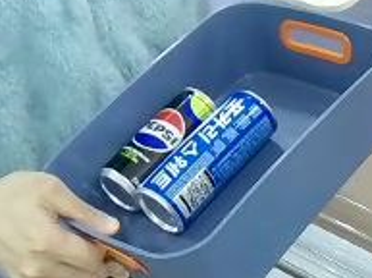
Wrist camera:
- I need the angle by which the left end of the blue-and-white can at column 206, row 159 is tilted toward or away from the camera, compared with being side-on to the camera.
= toward by 26 degrees
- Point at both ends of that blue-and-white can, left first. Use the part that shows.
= column 149, row 217 and column 265, row 104
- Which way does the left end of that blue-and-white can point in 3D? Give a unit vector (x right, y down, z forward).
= x=-0.66, y=0.62, z=-0.43
